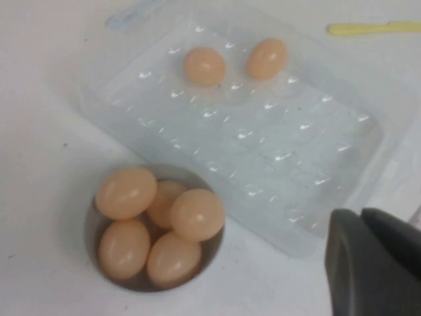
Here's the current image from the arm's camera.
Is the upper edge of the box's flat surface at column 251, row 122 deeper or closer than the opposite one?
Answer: deeper
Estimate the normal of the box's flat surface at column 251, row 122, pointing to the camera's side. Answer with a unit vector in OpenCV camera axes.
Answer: x=0.09, y=-0.54, z=-0.83
